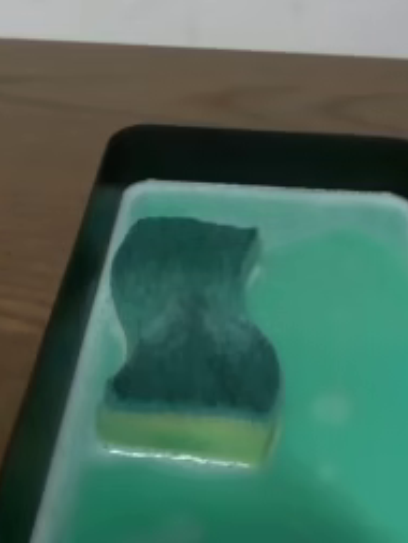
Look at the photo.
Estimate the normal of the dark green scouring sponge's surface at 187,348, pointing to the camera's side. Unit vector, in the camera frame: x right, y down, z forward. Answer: (0.05, -0.76, -0.65)
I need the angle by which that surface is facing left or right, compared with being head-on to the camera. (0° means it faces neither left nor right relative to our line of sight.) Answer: Right by 3 degrees
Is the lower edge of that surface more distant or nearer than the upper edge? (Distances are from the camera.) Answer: Nearer
